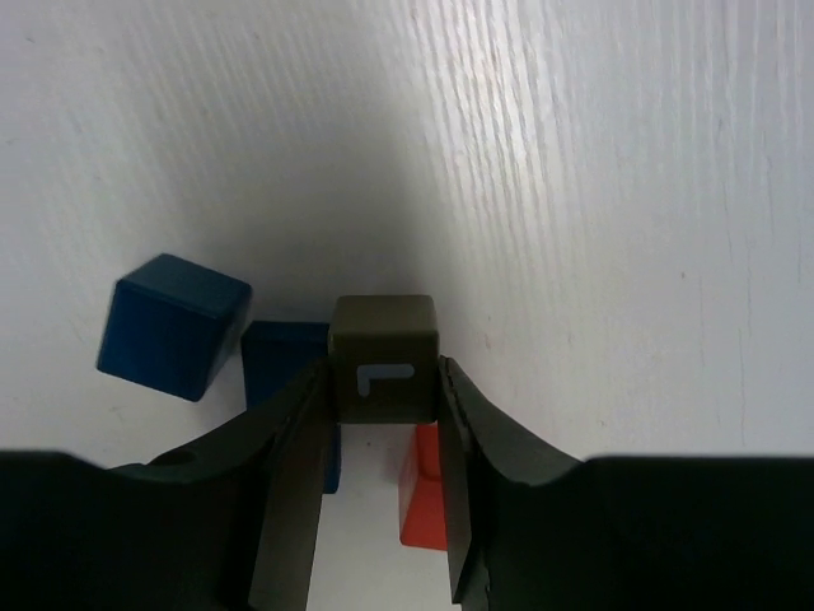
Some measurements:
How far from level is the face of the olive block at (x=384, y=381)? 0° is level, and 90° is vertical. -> 2 deg.
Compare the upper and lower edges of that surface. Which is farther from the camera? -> The lower edge.
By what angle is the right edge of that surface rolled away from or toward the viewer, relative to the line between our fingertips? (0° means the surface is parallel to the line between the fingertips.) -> Away from the viewer by 3 deg.
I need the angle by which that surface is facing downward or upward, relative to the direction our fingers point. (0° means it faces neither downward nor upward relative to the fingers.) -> Upward by 28 deg.
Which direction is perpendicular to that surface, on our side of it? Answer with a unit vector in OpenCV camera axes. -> [0.04, 0.37, -0.93]
